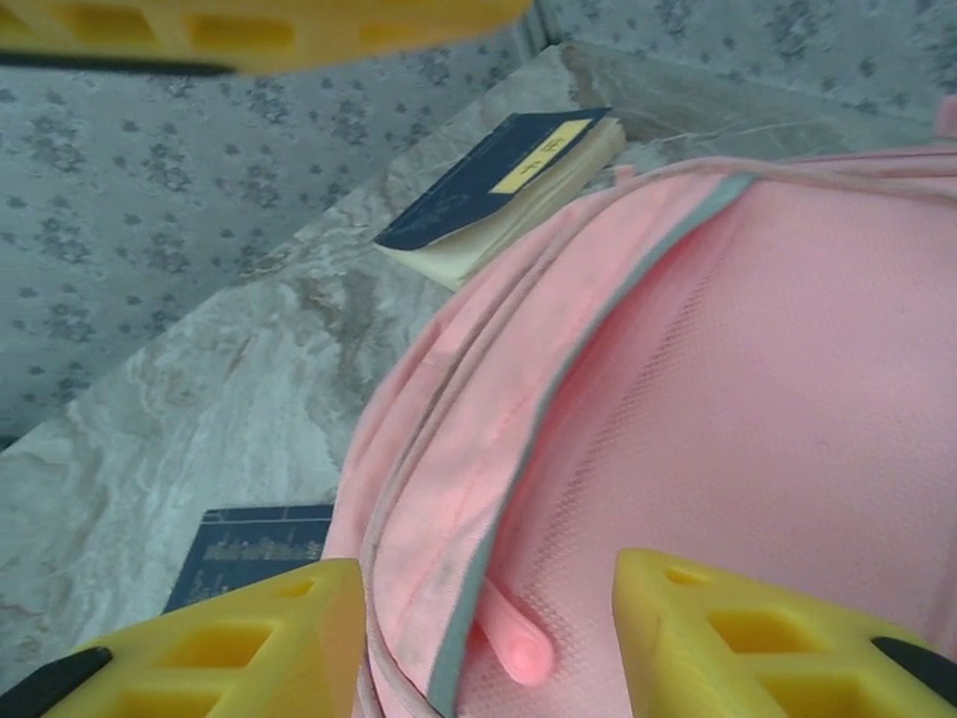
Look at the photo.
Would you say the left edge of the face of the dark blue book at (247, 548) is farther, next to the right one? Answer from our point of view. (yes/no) yes
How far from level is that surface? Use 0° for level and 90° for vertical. 3°
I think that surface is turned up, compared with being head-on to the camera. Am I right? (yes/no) yes
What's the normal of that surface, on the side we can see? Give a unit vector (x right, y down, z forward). x=-0.35, y=-0.63, z=-0.69
